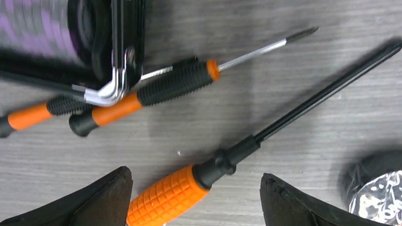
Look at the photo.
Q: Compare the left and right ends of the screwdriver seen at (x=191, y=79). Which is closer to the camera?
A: right
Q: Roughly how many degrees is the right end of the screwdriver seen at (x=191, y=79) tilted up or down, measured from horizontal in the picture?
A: up by 22°
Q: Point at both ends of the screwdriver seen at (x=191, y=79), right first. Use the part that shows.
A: (x=317, y=28) and (x=71, y=128)
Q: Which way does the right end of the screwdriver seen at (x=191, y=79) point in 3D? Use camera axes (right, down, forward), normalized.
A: x=0.92, y=-0.34, z=-0.20
